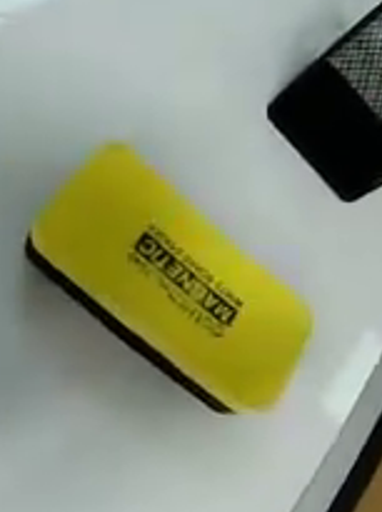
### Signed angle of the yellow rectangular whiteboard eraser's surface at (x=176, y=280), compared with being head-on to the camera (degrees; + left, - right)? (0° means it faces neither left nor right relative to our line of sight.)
-25

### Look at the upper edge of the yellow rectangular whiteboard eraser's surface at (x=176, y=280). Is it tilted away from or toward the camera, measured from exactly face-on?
Away

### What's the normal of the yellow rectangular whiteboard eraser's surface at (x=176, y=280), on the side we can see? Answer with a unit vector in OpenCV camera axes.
x=0.43, y=-0.28, z=-0.86

